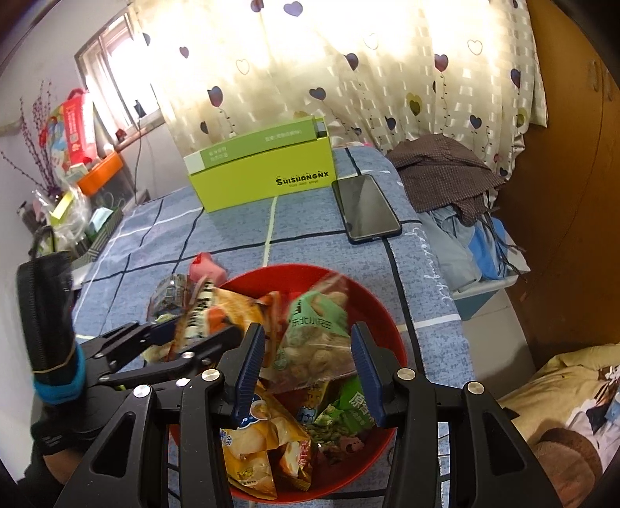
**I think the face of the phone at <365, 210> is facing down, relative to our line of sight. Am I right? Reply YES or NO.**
NO

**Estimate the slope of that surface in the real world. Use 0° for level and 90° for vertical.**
1°

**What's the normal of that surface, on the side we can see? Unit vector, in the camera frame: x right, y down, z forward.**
[-0.23, -0.67, -0.71]

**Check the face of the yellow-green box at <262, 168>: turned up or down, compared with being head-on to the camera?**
Down

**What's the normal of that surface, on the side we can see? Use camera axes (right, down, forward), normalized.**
[0.01, 0.72, -0.69]

